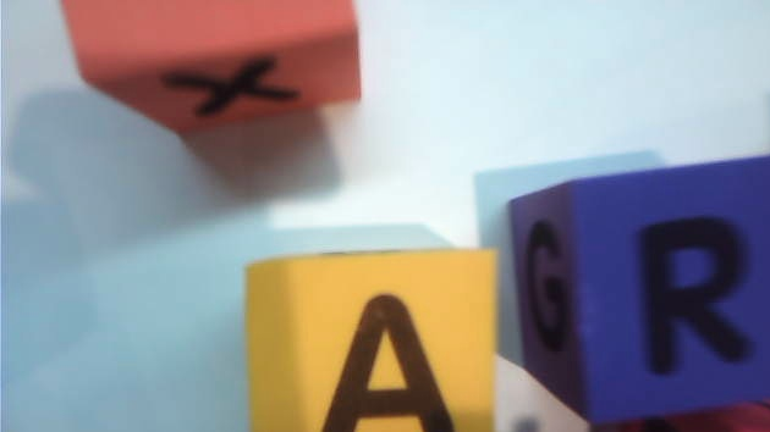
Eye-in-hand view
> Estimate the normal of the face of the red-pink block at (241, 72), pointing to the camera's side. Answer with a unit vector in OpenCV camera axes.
x=0.20, y=0.98, z=-0.04
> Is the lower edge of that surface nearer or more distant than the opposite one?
more distant
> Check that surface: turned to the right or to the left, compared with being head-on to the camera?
right
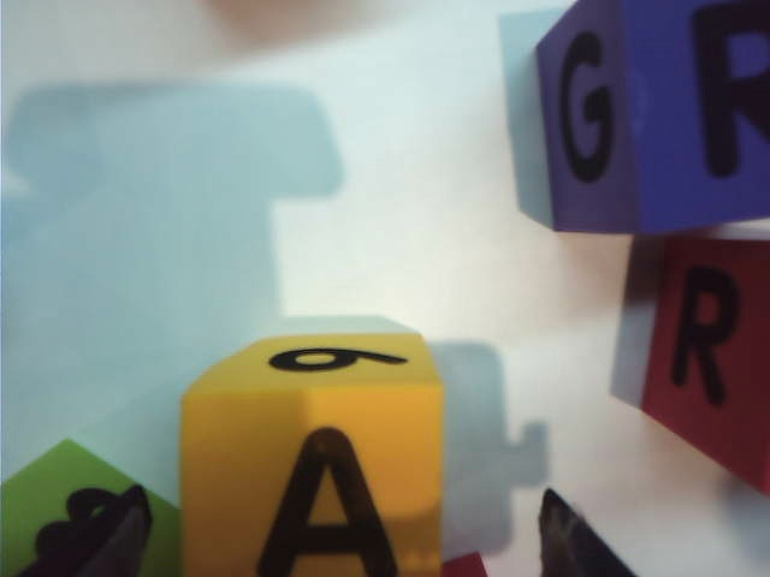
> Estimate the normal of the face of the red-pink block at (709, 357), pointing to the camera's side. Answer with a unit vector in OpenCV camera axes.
x=-0.99, y=-0.09, z=-0.04
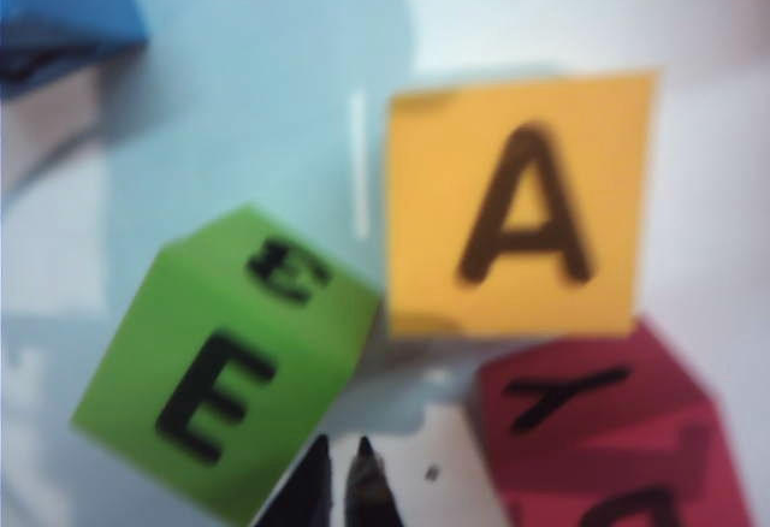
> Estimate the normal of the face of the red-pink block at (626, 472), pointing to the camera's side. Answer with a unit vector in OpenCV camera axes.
x=-0.10, y=0.27, z=-0.96
